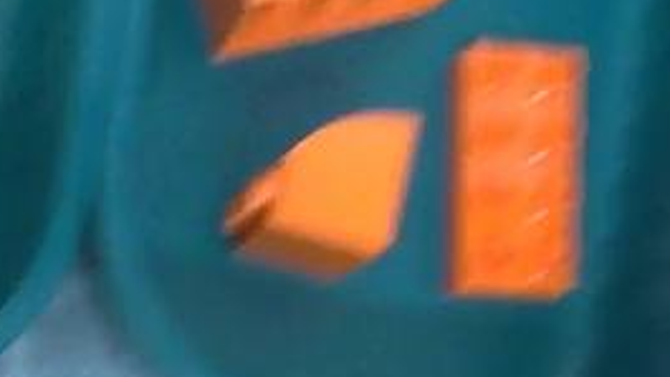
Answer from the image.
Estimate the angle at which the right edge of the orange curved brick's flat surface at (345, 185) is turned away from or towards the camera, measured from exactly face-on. 25 degrees away from the camera
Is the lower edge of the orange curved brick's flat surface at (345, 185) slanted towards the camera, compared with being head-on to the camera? yes
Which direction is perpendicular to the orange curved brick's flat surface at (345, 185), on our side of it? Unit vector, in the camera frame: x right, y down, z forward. (0.40, -0.27, -0.88)
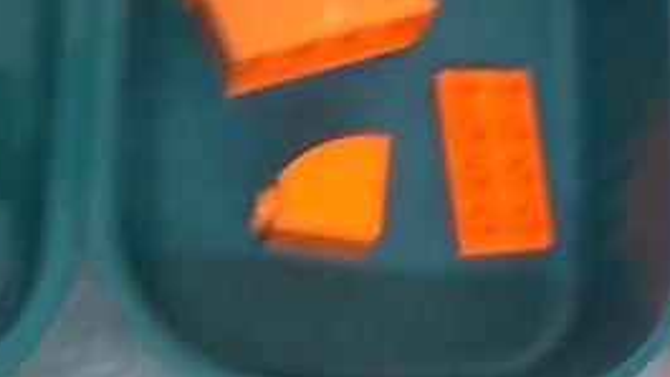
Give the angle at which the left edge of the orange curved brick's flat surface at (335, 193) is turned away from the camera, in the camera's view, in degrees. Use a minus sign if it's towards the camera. -9
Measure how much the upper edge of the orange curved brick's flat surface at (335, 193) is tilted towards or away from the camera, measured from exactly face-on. 14 degrees away from the camera
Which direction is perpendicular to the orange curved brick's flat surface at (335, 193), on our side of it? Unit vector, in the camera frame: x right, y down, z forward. (0.15, -0.24, -0.96)
